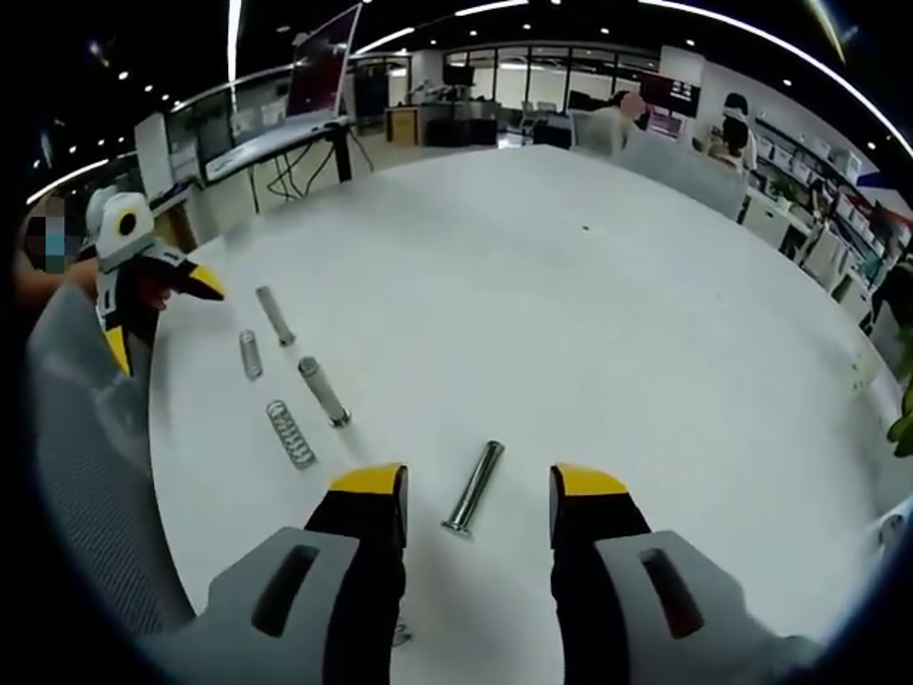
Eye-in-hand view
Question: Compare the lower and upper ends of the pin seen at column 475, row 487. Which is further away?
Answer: upper

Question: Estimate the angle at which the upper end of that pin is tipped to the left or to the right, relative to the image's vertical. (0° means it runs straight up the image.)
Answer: 26° right

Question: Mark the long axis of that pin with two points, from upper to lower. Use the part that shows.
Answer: column 497, row 441 and column 453, row 532

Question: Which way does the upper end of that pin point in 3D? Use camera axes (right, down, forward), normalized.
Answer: x=0.44, y=-0.69, z=0.58

